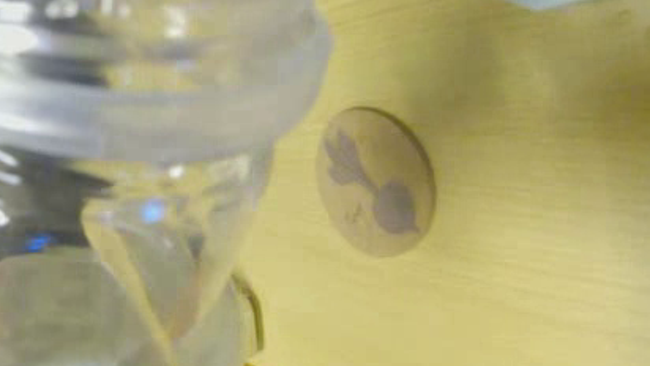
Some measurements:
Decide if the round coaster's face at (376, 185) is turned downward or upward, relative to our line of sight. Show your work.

Normal (right, down, forward): (-0.73, 0.25, -0.64)
Result: Downward

